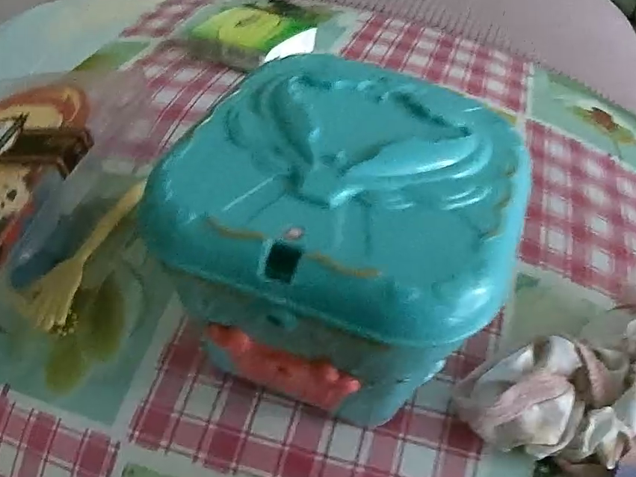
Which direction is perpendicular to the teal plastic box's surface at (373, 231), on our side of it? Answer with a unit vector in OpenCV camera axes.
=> (0.04, -0.56, -0.83)
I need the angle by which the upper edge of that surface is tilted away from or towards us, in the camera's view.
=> 35° away
